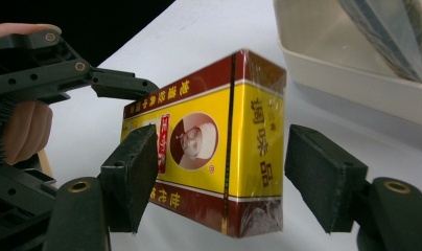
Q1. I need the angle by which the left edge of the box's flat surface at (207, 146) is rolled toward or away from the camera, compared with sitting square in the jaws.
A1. 54 degrees away from the camera

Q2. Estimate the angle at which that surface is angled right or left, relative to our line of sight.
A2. 53 degrees left

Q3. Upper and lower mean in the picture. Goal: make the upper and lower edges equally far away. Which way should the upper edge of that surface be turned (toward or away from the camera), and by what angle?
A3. turn it 8 degrees toward the camera

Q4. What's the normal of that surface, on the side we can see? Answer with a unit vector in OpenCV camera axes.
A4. x=-0.78, y=-0.14, z=-0.60

